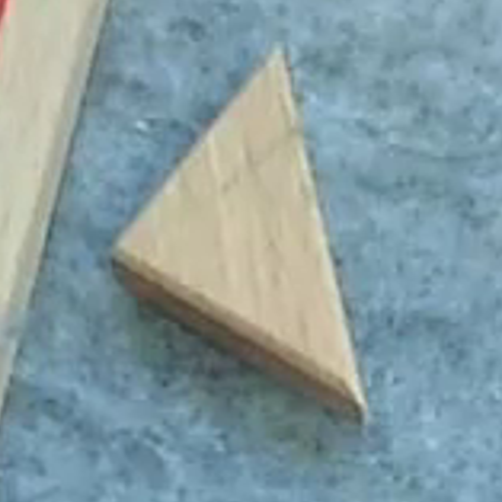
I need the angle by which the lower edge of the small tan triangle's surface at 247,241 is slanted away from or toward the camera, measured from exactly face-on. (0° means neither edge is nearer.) 27° toward.
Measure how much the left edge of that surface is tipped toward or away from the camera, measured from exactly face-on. 2° away.
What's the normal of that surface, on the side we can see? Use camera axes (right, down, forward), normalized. (-0.02, -0.45, -0.89)
